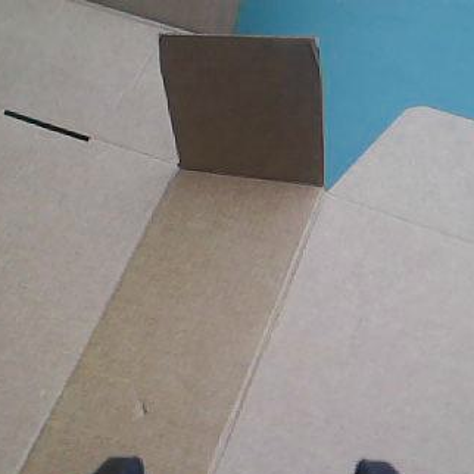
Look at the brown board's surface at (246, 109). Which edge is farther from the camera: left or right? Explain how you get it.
Normal (right, down, forward): (-0.24, 0.76, -0.60)
Result: The left edge.
